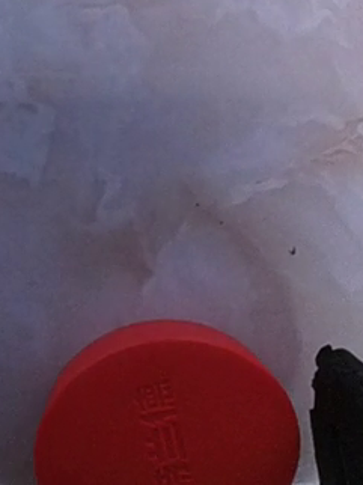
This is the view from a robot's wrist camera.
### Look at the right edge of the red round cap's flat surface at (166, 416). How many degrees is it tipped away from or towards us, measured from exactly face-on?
Away by 5 degrees

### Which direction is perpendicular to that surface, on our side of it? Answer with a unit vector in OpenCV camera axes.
[0.11, 0.02, -0.99]

